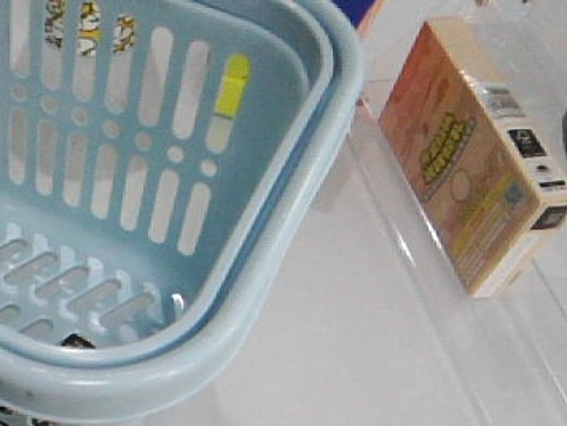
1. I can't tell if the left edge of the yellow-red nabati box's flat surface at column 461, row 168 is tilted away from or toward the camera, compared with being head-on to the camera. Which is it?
Away from the camera.
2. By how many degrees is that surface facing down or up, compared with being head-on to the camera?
4 degrees down.
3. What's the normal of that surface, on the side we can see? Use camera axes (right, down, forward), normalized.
[-0.92, 0.07, -0.39]
